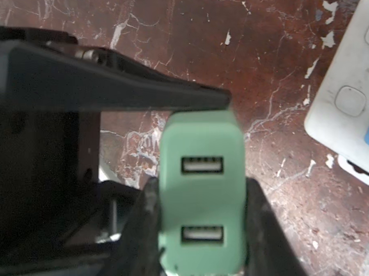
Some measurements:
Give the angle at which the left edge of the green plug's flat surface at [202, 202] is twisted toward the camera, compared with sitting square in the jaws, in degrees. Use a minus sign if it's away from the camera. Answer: 0
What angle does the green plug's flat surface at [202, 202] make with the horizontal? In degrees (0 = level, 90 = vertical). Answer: 31 degrees
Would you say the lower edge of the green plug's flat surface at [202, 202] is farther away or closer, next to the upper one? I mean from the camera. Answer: farther away
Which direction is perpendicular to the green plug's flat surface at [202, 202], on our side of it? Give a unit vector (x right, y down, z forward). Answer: (-0.04, 0.25, -0.97)
